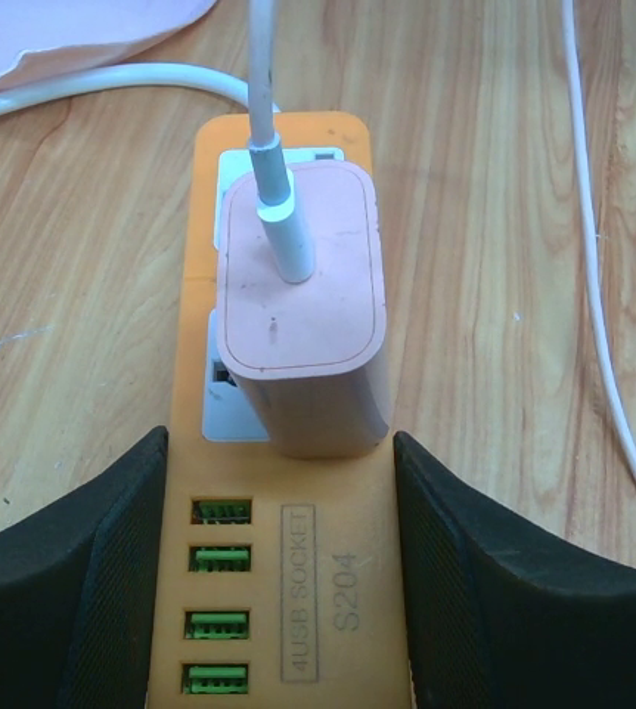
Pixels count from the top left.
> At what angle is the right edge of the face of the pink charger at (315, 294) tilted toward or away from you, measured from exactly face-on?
6° toward
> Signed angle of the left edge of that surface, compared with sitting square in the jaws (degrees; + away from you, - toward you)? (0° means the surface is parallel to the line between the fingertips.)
7
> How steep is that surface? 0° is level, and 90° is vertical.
5°
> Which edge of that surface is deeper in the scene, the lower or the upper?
Upper
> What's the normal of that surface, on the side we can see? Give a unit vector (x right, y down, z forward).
x=-0.09, y=-0.38, z=-0.92
